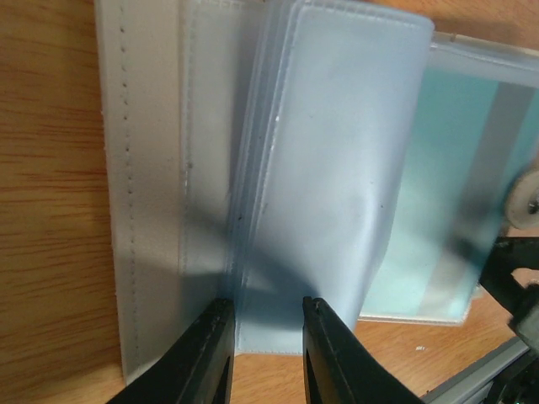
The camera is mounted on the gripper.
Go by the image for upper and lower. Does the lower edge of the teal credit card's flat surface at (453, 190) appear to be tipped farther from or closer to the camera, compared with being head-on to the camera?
Farther
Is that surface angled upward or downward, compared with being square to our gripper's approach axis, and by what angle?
0°
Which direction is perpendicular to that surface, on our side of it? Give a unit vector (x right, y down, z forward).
x=0.05, y=0.45, z=-0.89
